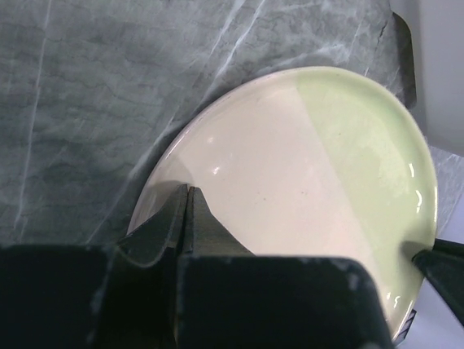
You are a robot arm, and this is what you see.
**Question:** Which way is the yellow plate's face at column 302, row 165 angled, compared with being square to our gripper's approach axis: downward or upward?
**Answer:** Up

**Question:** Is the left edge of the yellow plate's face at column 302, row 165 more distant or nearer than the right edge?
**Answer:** Nearer

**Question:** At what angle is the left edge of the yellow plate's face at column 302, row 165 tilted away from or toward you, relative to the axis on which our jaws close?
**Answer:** Toward by 22°

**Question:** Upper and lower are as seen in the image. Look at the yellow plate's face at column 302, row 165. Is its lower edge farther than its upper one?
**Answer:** Yes

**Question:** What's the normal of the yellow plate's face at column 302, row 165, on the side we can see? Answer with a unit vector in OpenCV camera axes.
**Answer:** x=0.45, y=0.29, z=-0.85

